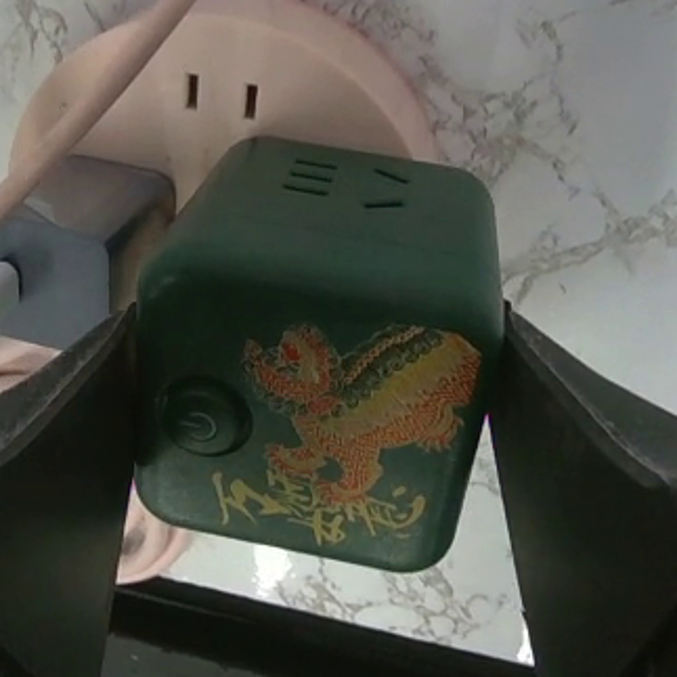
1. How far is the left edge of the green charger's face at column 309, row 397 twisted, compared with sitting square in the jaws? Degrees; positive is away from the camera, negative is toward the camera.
8
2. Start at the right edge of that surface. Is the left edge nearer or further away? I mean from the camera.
Further away
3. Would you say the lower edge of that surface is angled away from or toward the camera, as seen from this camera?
Away
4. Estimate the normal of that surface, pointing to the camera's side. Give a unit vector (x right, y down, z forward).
[-0.13, 0.48, -0.87]
